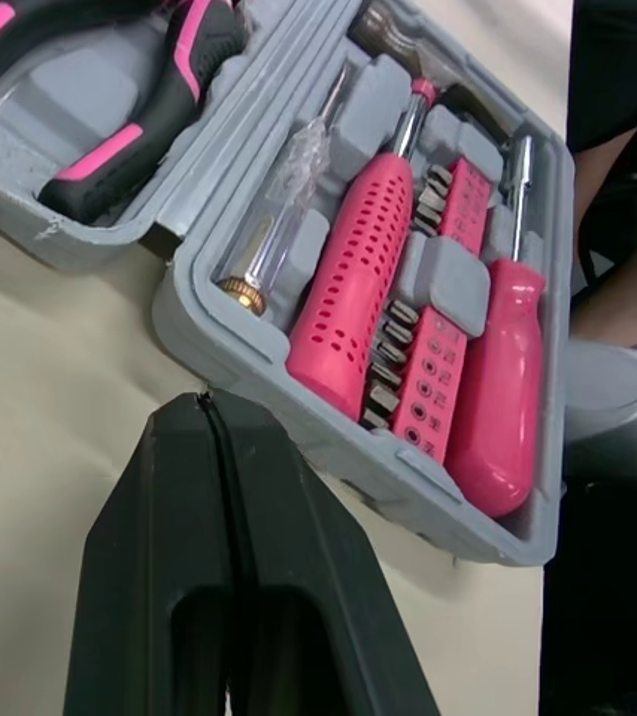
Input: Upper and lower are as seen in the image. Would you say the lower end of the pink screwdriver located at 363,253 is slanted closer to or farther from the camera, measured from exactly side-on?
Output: closer
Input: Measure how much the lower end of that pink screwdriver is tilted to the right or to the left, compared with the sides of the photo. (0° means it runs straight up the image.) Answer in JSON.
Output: {"direction": "left", "degrees": 19}
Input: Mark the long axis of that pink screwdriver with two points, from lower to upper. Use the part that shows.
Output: 312,405 and 422,79
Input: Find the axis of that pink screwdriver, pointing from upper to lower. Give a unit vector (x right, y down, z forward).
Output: x=-0.25, y=0.73, z=-0.64
